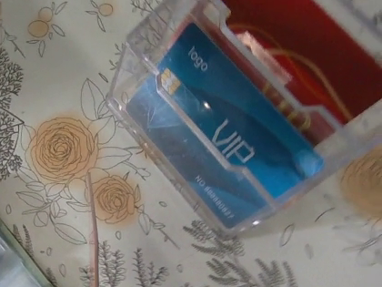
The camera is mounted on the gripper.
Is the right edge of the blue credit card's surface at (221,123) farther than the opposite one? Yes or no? no
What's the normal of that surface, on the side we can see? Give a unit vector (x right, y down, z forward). [-0.41, 0.18, -0.89]
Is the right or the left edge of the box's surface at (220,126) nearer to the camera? the right edge
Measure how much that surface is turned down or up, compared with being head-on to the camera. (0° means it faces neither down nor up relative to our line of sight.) down by 8 degrees
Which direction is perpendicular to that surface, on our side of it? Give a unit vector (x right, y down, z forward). [-0.41, 0.18, -0.90]
